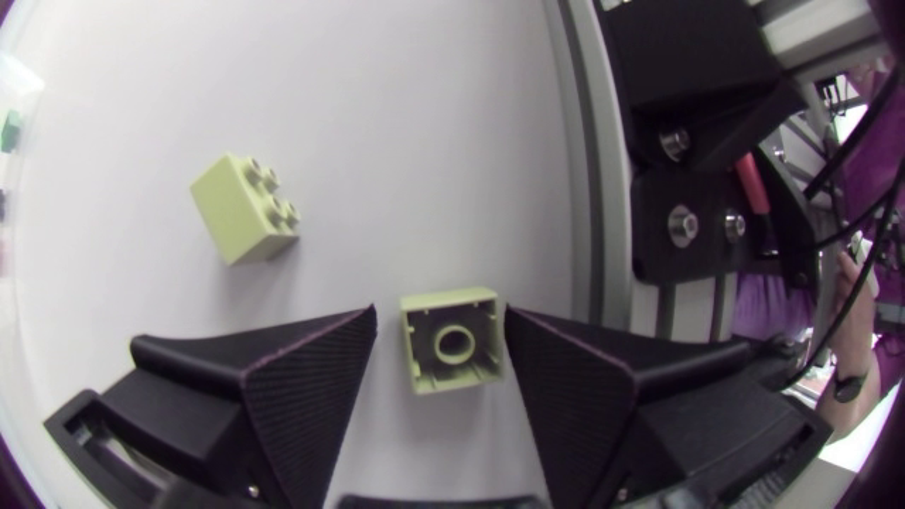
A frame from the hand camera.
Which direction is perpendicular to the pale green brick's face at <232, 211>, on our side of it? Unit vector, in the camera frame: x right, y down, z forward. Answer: x=0.17, y=0.06, z=-0.98
